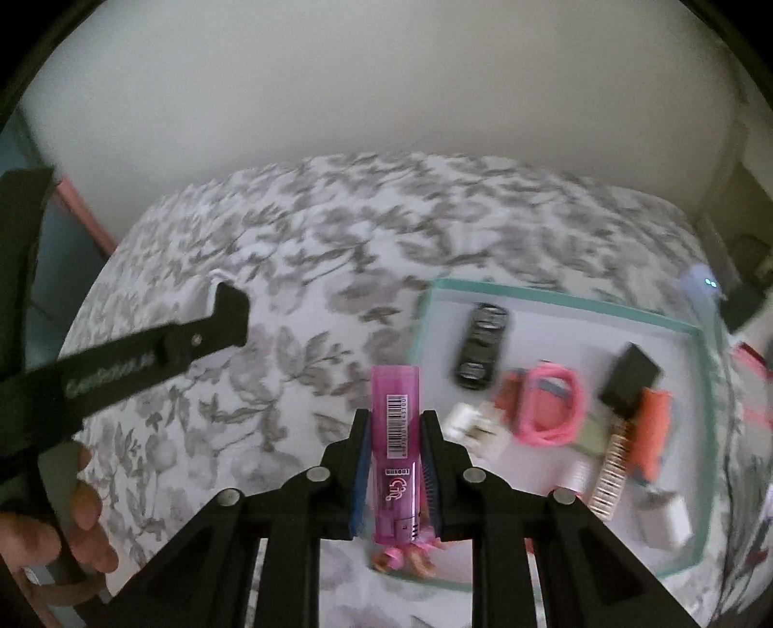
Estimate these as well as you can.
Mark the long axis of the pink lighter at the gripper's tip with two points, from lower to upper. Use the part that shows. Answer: <396, 546> and <395, 365>
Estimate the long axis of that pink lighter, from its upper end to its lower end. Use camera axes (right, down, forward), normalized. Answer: (0.00, 0.95, -0.32)
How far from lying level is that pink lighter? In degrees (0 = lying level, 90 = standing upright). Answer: 14°
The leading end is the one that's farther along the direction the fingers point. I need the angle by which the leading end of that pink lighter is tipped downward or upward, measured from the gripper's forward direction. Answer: Up by 62°
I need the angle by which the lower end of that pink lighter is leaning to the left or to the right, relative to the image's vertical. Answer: 0°
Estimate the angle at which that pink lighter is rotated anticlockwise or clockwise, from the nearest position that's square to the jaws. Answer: 0°
